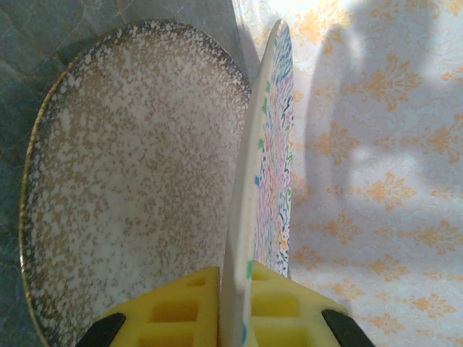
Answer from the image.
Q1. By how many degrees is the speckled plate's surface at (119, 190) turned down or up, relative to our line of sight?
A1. Down by 3°

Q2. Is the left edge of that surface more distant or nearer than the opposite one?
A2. Nearer

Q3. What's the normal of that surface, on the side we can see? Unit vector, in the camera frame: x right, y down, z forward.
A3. x=0.89, y=0.01, z=-0.46

